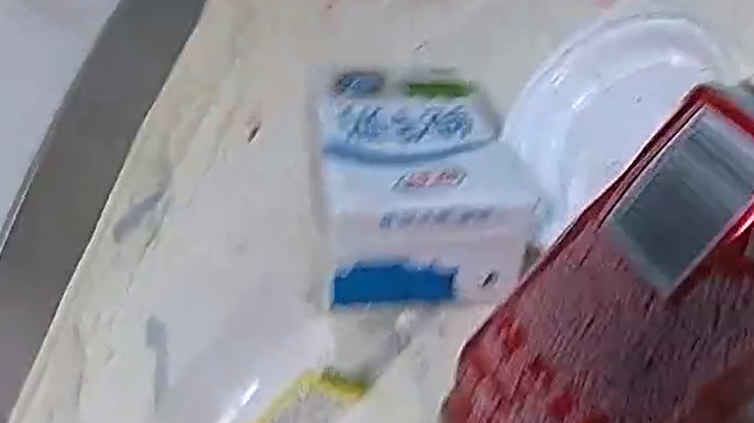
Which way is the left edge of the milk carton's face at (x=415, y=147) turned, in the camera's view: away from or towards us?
towards
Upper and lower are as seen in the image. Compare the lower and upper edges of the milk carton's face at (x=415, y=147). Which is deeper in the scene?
upper
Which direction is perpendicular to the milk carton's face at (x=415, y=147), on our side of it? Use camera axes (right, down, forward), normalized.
[0.09, -0.83, -0.56]
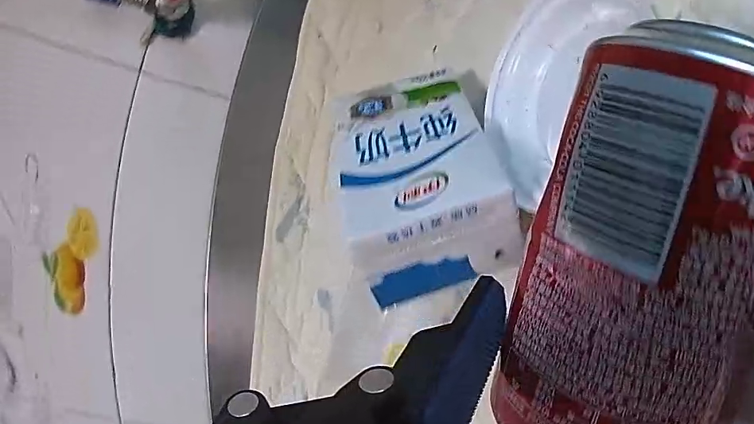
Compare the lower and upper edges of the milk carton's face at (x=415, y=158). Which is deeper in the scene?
upper
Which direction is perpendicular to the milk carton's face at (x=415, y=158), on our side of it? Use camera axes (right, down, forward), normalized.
[-0.29, -0.72, -0.63]
